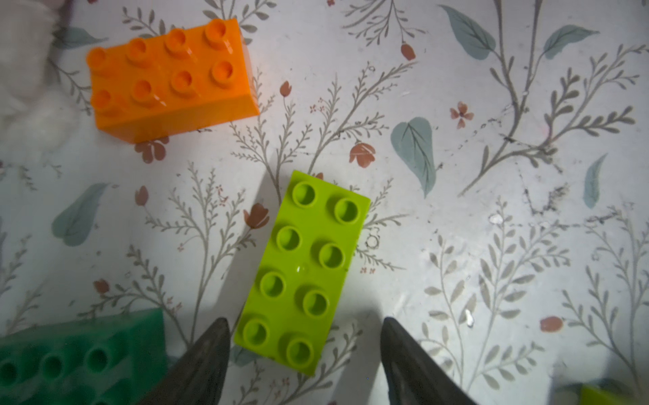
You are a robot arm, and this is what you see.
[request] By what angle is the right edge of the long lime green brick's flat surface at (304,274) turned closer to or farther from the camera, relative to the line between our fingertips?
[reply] 2° closer to the camera
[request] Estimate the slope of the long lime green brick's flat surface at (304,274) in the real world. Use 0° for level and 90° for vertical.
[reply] 4°
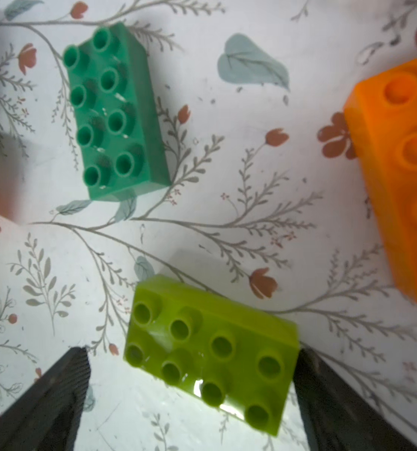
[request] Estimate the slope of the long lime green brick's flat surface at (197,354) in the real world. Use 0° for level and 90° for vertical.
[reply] 4°
